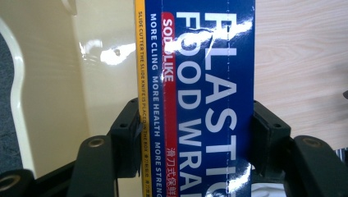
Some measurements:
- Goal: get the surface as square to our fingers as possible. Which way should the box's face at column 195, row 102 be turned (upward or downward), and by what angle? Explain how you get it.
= Normal (right, down, forward): (0.06, 0.09, -0.99)
Fingers: (0.00, -0.30, 0.95)
Result: turn it down by 13°
